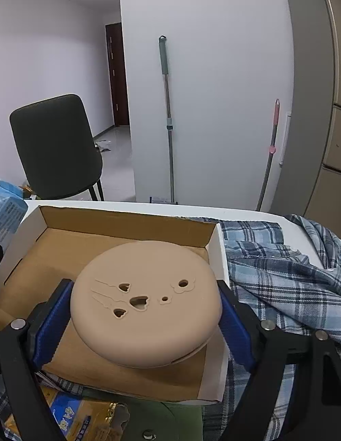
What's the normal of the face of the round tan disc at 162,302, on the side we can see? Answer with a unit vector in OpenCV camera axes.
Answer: (-0.02, -0.83, -0.55)
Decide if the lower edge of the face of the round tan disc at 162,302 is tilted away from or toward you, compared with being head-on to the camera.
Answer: Toward.
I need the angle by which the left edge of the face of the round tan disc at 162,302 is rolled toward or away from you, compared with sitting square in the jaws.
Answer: 6 degrees away.
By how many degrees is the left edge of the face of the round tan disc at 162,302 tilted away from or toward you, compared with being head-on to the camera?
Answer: 2 degrees away.
